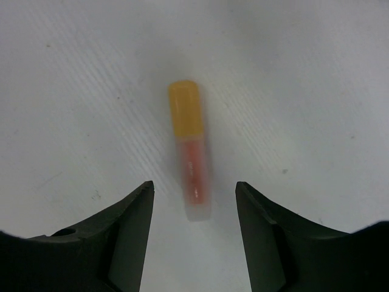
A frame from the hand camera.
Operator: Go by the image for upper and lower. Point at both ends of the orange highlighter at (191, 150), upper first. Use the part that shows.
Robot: (182, 80) and (201, 220)
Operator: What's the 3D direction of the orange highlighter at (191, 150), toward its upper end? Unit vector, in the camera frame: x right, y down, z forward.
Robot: (-0.12, -0.94, -0.32)
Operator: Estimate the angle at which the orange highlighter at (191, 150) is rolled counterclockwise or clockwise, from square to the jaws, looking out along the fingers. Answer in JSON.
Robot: {"direction": "counterclockwise", "degrees": 7}
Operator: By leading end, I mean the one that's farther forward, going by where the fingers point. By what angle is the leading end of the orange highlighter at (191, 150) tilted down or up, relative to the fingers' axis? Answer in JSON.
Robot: {"direction": "up", "degrees": 61}
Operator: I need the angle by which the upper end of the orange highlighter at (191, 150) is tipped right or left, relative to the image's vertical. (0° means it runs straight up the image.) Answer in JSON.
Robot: {"direction": "left", "degrees": 8}
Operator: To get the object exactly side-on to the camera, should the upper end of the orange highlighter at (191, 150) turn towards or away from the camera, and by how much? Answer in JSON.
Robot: {"turn": "away", "degrees": 21}
